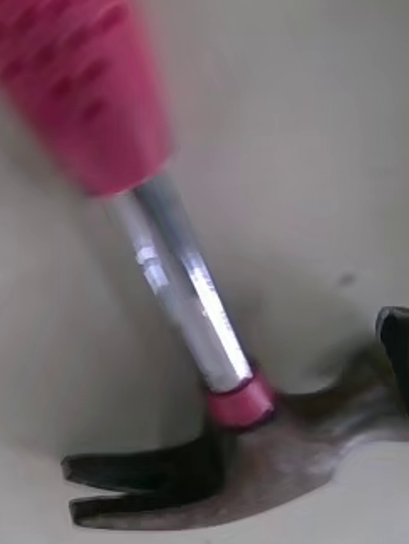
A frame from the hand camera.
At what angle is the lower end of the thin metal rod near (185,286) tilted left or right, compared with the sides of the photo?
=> right by 26 degrees
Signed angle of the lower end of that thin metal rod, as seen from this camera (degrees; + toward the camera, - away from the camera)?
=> -23
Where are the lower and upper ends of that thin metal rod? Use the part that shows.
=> (234,389) and (136,186)
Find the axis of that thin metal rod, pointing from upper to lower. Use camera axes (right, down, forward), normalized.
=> x=0.39, y=0.84, z=0.38
